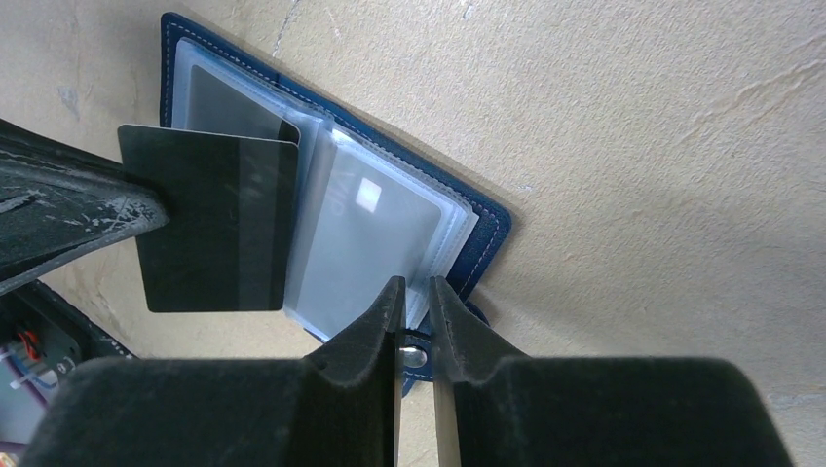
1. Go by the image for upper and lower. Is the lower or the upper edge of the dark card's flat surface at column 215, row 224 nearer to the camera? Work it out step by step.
Normal (right, down, forward): x=0.30, y=0.52, z=-0.80
Result: The upper edge.
